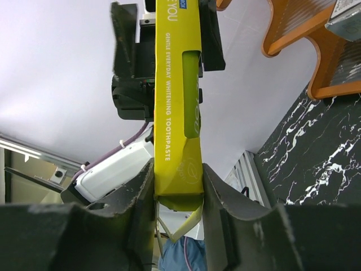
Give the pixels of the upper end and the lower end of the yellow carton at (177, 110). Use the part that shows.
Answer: (176, 0) and (178, 210)
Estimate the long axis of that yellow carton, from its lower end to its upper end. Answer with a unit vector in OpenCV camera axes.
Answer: [-0.01, -0.96, 0.29]
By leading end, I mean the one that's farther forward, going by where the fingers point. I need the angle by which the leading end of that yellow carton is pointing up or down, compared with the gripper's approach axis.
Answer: 24° up
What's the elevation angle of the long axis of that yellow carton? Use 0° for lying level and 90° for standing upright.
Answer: 18°
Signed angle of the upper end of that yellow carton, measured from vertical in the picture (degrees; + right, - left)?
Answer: -1
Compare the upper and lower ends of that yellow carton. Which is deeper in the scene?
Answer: the upper end
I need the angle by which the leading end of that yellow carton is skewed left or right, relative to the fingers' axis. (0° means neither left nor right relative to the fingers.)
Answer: 1° left
